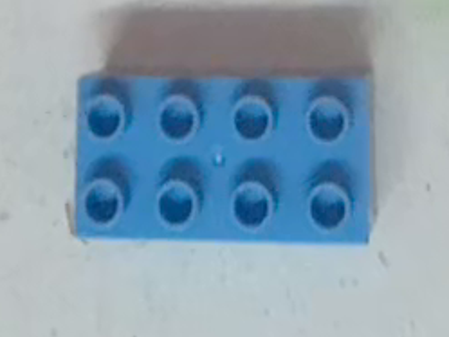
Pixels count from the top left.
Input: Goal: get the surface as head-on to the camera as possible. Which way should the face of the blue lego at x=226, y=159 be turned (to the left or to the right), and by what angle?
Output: Turn it 12° right
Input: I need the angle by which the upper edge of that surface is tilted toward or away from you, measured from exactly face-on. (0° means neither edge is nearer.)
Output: 7° toward
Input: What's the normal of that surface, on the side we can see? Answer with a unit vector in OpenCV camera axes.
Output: [-0.21, 0.12, -0.97]
